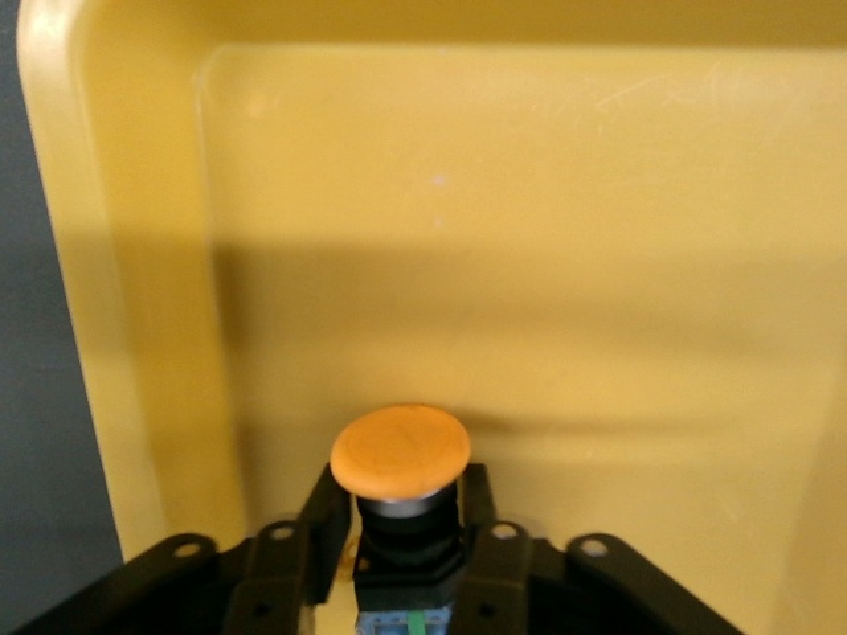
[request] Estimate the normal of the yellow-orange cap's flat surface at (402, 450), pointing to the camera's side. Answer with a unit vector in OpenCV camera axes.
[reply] x=-0.04, y=-0.87, z=-0.50
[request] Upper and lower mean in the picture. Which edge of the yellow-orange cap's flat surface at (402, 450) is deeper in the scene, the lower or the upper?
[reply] The upper edge
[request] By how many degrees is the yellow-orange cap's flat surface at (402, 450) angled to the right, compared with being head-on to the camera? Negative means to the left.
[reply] -5
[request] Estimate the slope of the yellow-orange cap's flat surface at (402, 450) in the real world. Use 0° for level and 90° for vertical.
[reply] 77°
